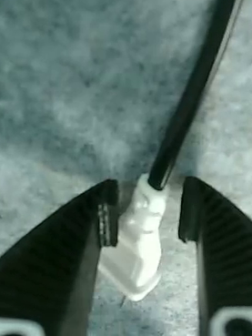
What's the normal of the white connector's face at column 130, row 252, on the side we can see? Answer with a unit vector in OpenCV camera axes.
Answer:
[-0.33, 0.53, -0.78]
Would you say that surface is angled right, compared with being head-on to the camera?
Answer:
Nope
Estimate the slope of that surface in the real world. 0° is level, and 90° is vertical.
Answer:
21°
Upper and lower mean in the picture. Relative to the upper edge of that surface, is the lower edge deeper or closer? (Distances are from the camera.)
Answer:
Deeper
